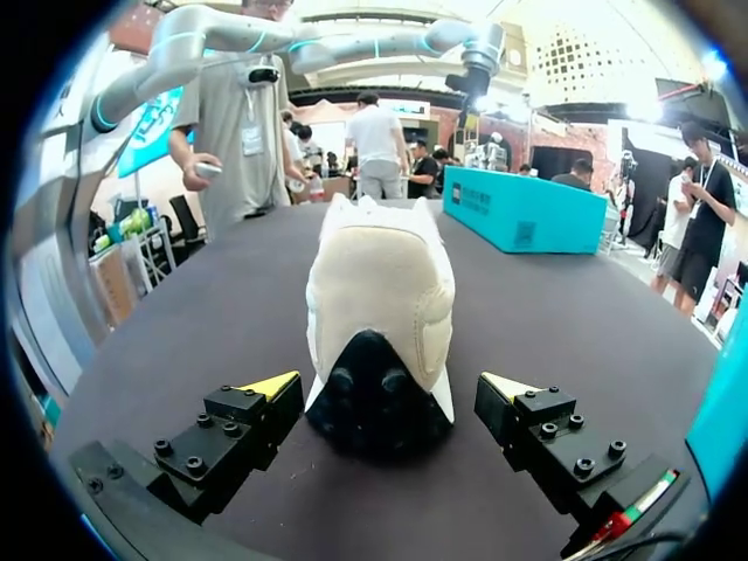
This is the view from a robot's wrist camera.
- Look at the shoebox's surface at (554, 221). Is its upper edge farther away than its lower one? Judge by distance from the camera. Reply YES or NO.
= NO
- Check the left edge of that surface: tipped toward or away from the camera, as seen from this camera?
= Toward the camera
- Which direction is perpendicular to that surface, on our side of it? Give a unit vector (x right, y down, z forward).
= [0.07, 0.46, -0.88]
